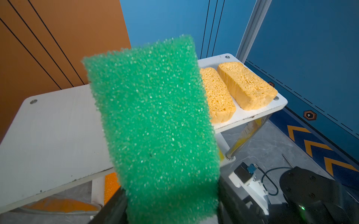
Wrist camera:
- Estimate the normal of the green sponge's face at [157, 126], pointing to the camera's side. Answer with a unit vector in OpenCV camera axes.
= [0.20, -0.01, -0.98]
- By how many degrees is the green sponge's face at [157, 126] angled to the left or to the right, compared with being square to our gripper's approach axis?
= 10 degrees right
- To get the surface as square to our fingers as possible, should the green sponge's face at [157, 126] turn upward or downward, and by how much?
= turn it 28 degrees down
